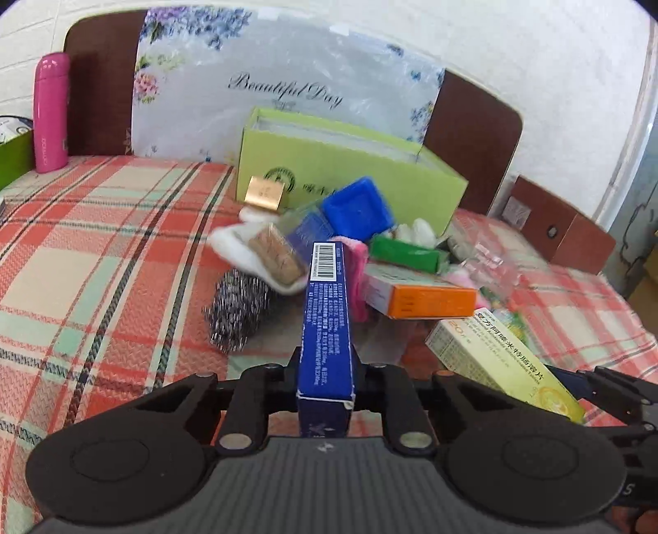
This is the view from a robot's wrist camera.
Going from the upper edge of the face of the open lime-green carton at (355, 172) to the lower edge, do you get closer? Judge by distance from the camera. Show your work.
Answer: Normal (right, down, forward): x=0.11, y=0.64, z=-0.76
Result: Nope
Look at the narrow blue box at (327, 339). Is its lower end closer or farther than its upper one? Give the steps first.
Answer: Ends: lower (326, 437); upper (327, 241)
Axis, upper to lower (right, down, forward): x=0.00, y=0.53, z=-0.85
Result: Closer
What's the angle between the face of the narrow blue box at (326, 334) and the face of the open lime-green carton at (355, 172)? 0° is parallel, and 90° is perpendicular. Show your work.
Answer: Normal (right, down, forward): x=0.00, y=-0.86, z=-0.51
Other normal: x=0.11, y=0.64, z=-0.76
Result: 81 degrees
